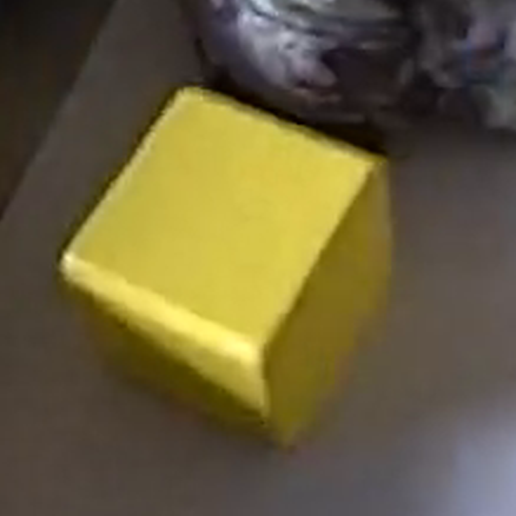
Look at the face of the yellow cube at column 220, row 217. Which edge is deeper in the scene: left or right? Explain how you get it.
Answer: Normal (right, down, forward): (-0.14, -0.40, -0.90)
Result: Left.
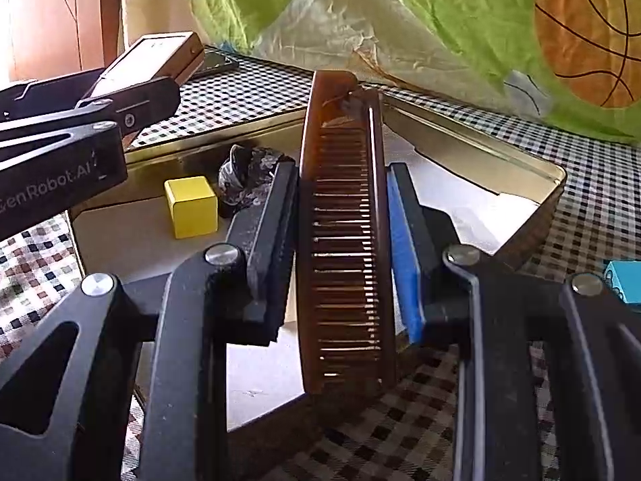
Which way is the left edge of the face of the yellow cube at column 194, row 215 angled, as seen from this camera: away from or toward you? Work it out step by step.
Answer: Normal (right, down, forward): (0.45, 0.60, -0.66)
Result: Toward.
